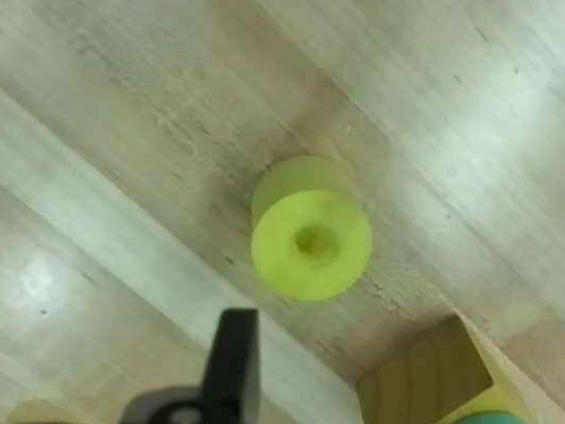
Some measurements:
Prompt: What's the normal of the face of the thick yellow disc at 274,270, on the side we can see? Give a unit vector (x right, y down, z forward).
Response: (0.01, 0.36, -0.93)

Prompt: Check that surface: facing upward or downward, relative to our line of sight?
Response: Downward

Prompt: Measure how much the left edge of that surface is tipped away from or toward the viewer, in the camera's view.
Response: 0°

